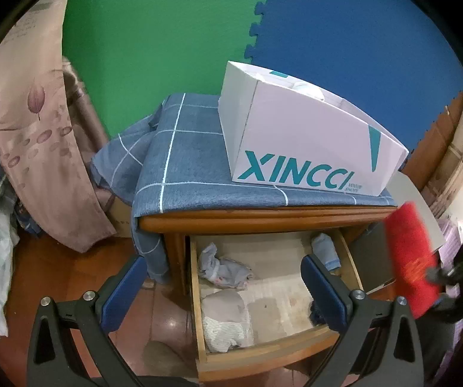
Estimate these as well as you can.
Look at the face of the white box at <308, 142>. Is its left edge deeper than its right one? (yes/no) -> No
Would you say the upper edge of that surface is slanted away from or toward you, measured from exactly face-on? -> Toward
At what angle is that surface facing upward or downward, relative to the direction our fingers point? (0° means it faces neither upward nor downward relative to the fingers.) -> Down by 35 degrees
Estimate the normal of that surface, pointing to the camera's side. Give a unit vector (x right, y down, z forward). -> [0.09, 0.73, -0.67]
